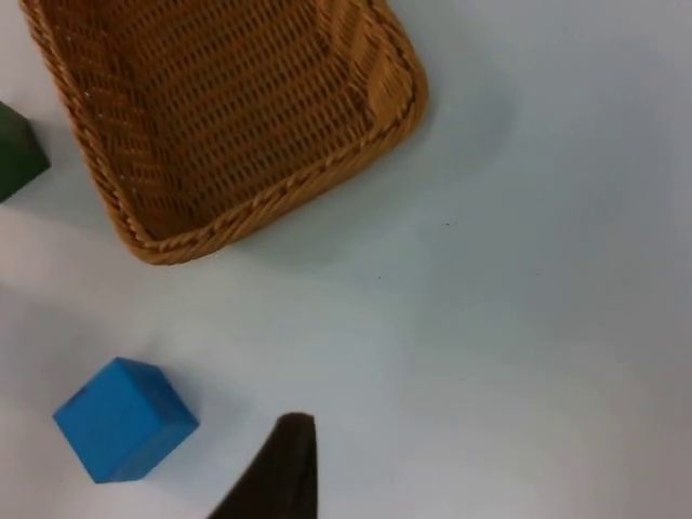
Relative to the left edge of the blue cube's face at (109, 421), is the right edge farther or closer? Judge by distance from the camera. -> closer
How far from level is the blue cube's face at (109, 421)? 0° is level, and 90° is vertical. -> 1 degree
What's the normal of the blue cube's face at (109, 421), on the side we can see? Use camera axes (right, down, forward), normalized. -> [-0.21, -0.25, -0.94]
